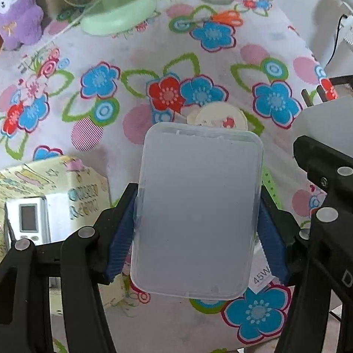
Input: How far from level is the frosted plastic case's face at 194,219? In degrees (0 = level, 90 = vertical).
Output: 11 deg.
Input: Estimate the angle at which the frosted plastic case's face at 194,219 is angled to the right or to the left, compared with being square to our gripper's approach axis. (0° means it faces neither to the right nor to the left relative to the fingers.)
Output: 2 deg to the left.
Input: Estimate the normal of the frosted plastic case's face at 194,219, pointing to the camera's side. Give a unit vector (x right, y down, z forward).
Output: [-0.09, -0.06, -0.99]
